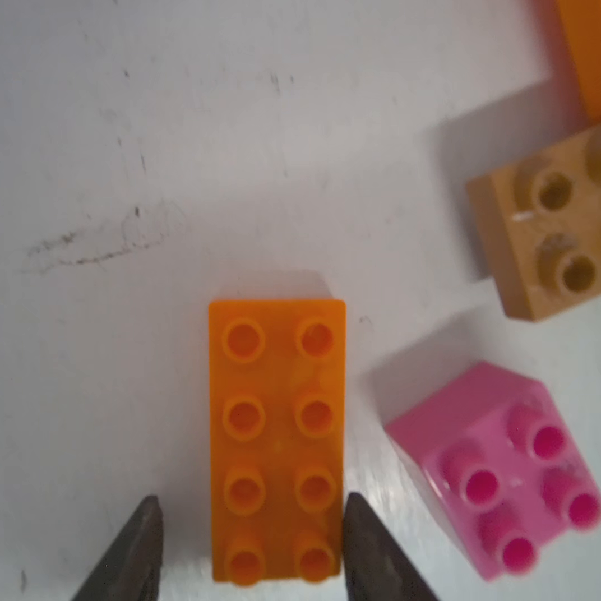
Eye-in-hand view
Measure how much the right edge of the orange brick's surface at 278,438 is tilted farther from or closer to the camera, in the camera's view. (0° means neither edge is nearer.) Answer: Farther by 7 deg.
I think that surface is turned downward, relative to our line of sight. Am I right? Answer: Yes.
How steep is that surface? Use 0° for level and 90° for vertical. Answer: 2 deg.
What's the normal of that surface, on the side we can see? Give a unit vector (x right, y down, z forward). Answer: (0.18, 0.11, -0.98)
